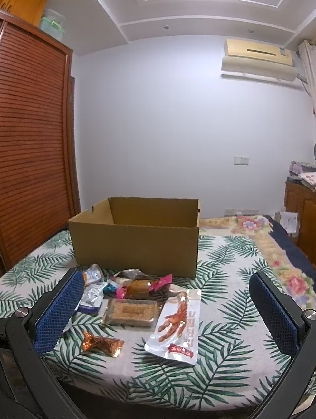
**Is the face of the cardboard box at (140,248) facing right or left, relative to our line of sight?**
left

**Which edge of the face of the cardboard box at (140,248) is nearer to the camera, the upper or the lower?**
the upper edge

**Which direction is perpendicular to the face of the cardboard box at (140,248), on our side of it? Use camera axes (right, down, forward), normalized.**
x=-0.21, y=0.33, z=-0.92

